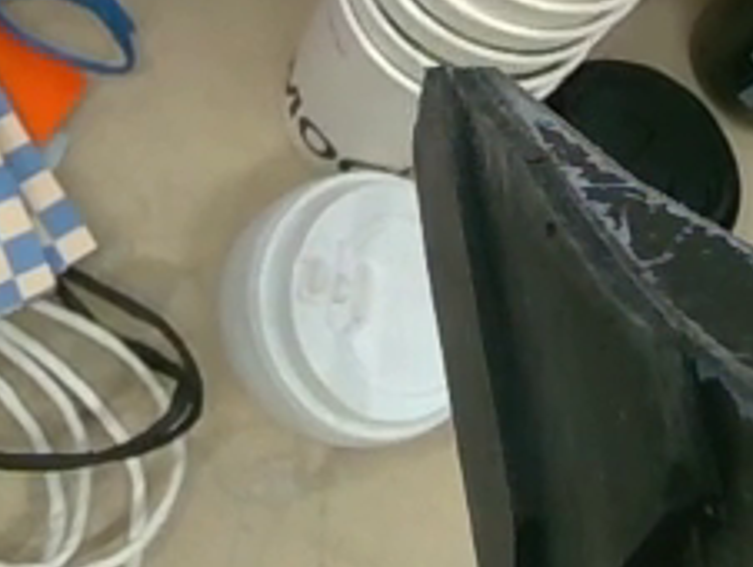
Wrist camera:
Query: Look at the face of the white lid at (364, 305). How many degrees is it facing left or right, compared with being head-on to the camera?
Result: Right by 24°
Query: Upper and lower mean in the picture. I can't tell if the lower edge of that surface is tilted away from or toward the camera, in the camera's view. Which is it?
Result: Toward the camera
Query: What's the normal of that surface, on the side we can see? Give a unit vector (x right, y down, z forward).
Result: [0.42, -0.15, -0.90]
